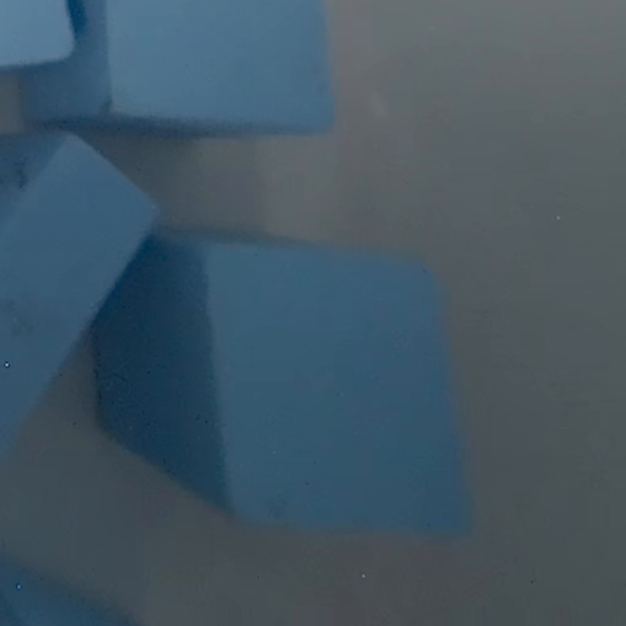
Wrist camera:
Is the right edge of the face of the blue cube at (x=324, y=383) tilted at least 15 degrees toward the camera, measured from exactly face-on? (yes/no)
no
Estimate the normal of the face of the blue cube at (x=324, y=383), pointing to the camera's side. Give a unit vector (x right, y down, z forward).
x=0.55, y=0.04, z=-0.83
